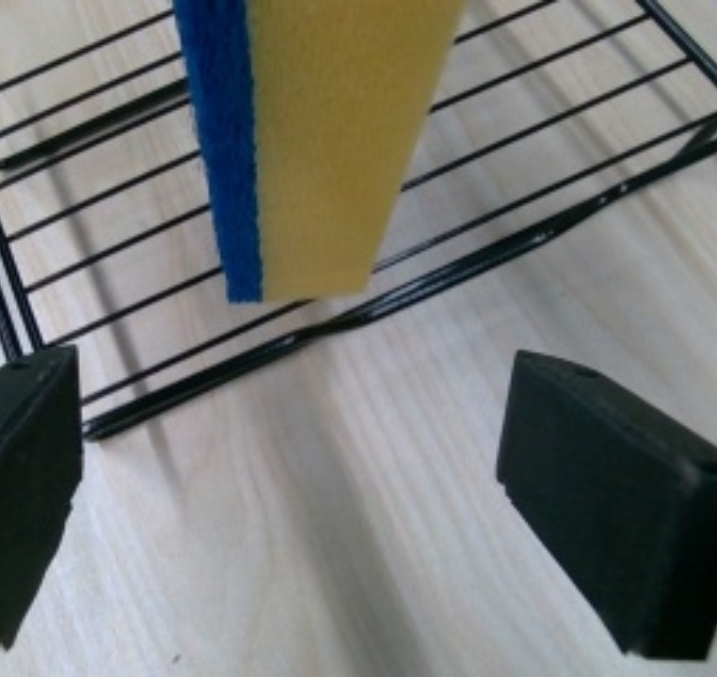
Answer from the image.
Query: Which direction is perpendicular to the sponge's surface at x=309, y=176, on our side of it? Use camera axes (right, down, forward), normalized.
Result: [0.14, 0.92, -0.35]
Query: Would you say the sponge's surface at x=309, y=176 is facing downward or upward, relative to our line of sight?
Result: Down
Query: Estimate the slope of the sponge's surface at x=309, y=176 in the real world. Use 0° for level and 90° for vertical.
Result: 87 degrees
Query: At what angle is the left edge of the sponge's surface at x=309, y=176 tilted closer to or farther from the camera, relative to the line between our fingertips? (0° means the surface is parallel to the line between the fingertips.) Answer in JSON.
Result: {"direction": "closer", "degrees": 4}
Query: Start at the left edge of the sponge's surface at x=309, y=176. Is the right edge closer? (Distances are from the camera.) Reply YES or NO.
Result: NO
